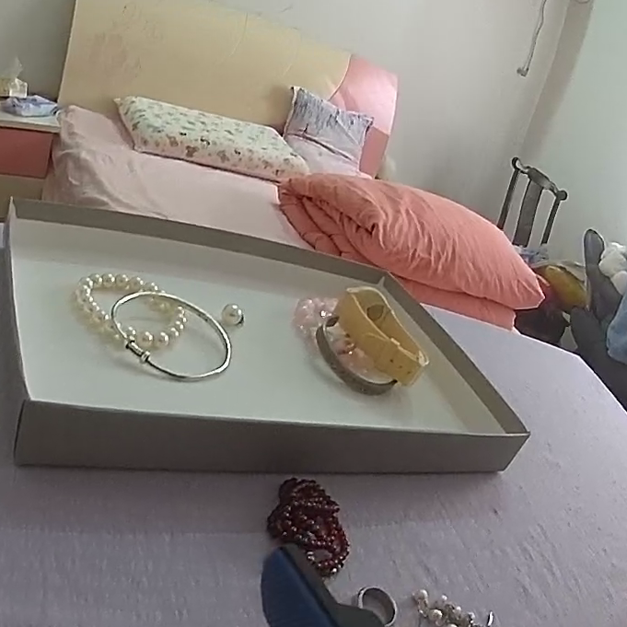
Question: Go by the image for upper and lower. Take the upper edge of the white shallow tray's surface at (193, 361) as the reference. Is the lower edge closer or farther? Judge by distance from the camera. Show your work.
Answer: Normal (right, down, forward): x=0.43, y=-0.80, z=-0.42
Result: Closer

